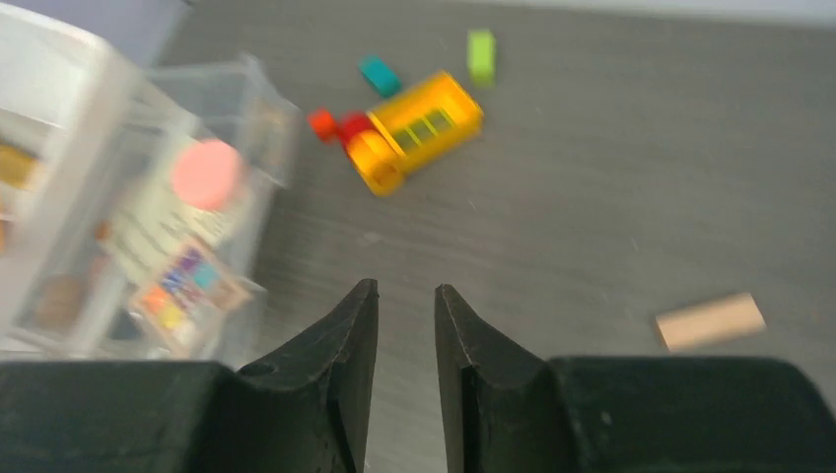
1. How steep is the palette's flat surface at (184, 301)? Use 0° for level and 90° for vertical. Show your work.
Normal (right, down, forward): (-0.17, -0.26, -0.95)
Up: (-0.22, -0.33, -0.92)
Result: 5°
